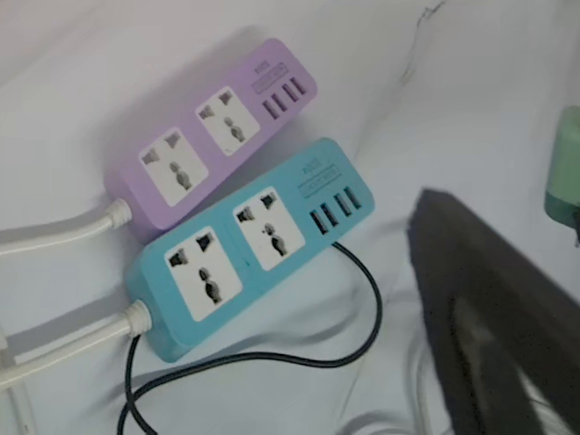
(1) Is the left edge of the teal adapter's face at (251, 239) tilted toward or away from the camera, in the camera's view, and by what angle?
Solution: 27 degrees toward.
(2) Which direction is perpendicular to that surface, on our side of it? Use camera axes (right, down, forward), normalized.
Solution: x=0.48, y=-0.23, z=-0.84
